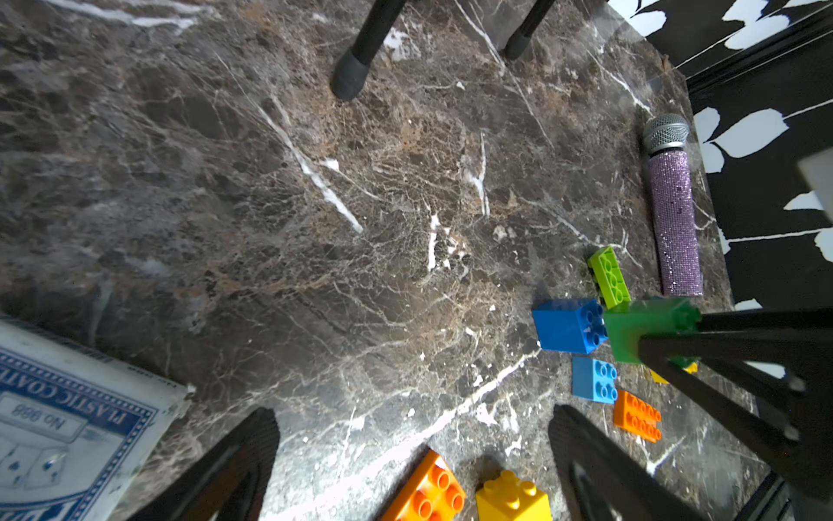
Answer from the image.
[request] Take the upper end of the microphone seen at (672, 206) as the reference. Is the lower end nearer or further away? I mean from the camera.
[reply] Nearer
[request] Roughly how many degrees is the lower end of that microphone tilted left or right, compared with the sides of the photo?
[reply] Right by 5°
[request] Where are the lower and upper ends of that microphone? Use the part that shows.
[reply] (681, 296) and (663, 114)
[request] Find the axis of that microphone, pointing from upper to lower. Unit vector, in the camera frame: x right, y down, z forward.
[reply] [-0.05, 0.99, -0.14]
